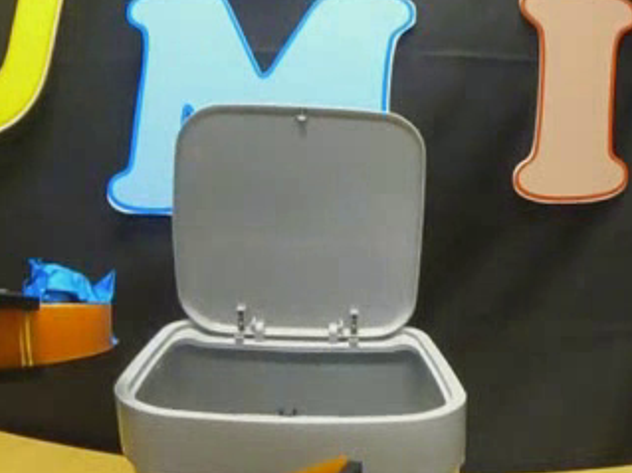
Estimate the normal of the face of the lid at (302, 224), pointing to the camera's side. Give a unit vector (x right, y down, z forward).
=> (0.00, 0.28, -0.96)
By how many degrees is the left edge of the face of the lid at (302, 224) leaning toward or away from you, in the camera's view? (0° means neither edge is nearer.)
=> away by 2 degrees
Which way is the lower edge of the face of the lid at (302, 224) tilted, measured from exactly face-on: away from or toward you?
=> away
